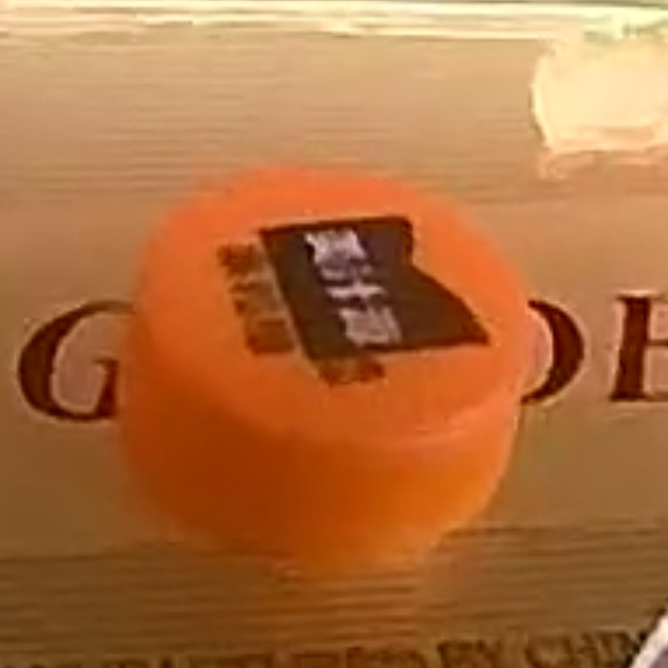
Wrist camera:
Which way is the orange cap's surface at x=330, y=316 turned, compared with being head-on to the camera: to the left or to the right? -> right
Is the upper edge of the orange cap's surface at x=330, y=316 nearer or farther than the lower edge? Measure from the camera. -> farther
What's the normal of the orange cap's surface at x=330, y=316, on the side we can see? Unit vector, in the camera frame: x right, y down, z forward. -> (0.17, -0.66, -0.73)
